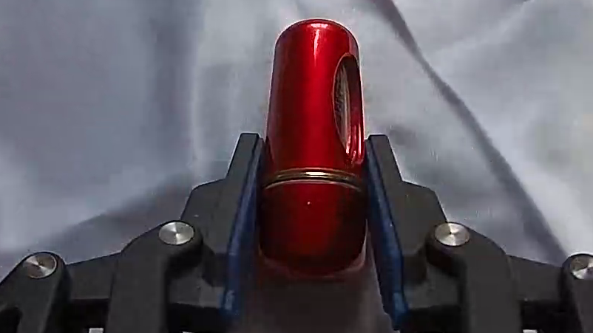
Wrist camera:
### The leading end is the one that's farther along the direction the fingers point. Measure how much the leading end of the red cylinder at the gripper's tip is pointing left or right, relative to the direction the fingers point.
1° right

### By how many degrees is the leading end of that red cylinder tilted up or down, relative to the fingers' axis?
35° up

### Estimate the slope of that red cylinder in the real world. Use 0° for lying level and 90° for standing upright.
5°

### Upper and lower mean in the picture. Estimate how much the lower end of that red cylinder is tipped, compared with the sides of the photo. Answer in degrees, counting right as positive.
-1

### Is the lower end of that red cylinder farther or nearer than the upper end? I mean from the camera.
nearer

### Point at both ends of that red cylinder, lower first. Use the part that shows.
[312, 277] and [315, 19]

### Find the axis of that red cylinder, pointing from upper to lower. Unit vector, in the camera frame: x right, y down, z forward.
[-0.03, 0.93, -0.37]

